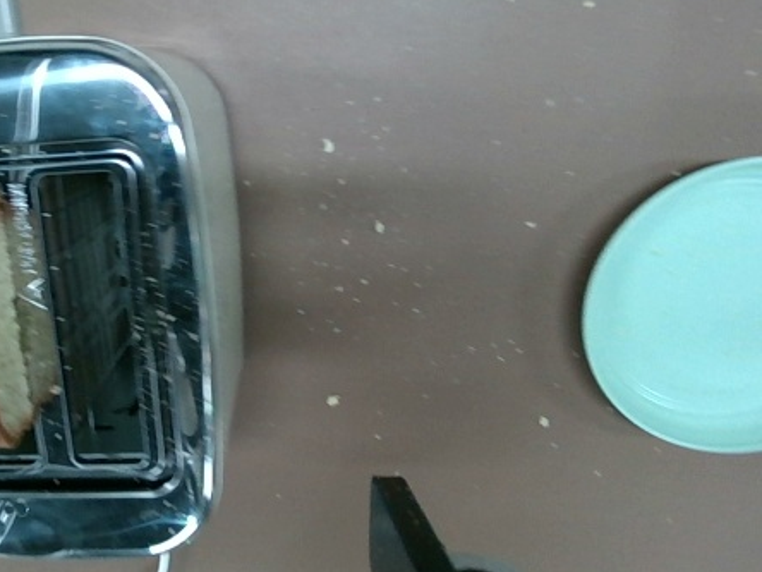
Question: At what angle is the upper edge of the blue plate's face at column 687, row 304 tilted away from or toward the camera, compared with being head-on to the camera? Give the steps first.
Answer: Normal (right, down, forward): x=0.16, y=0.30, z=-0.94
Result: 21 degrees toward

